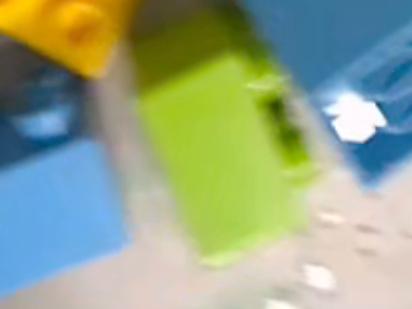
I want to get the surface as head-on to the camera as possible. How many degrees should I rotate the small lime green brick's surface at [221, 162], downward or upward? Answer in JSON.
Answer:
{"turn": "up", "degrees": 23}
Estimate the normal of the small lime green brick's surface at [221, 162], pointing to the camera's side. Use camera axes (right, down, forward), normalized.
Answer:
x=0.04, y=0.39, z=-0.92
